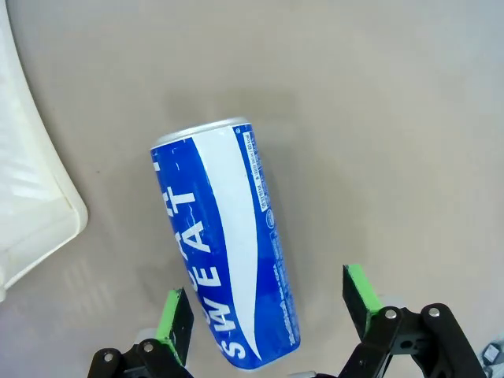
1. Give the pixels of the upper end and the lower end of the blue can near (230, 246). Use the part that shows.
(199, 125) and (266, 365)
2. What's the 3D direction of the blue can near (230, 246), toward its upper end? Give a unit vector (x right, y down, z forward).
[-0.23, -0.96, -0.16]
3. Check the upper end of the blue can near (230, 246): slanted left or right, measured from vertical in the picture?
Left.
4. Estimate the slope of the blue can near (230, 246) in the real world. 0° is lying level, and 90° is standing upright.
0 degrees.
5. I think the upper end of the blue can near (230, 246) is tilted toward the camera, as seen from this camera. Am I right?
Yep.
